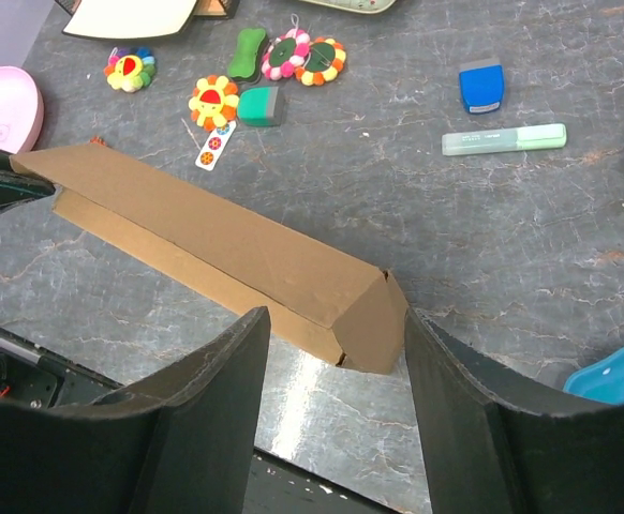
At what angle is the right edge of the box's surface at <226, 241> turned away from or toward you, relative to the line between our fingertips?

away by 7 degrees

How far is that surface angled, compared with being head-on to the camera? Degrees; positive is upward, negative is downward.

53

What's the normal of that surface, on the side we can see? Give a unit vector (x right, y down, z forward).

(0.07, -0.78, -0.62)

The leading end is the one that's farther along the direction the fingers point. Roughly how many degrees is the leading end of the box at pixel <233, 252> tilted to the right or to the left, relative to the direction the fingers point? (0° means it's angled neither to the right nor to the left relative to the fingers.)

left by 59 degrees

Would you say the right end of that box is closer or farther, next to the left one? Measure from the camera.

closer

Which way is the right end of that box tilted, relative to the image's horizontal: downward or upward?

down

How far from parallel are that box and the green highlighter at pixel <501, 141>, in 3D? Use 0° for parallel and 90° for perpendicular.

24 degrees

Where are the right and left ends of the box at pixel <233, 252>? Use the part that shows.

<406, 338> and <19, 144>

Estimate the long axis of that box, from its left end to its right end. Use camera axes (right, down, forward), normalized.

(0.83, 0.39, -0.40)

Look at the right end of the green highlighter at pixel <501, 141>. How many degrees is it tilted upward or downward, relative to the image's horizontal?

up by 5 degrees

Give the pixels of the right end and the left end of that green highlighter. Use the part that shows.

<566, 135> and <442, 146>

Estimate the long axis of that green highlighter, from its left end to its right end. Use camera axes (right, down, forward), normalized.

(0.93, -0.02, -0.37)

